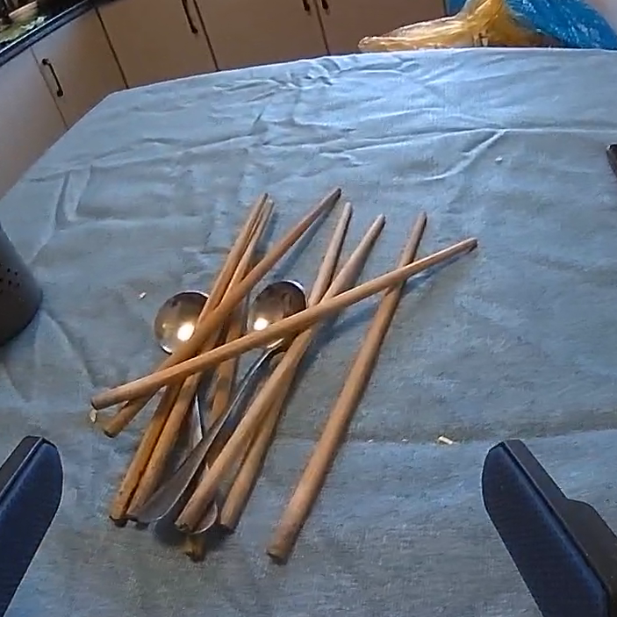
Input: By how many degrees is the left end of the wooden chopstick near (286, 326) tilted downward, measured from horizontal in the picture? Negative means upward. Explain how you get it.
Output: Ends: left (93, 408); right (477, 240)
Result: 24
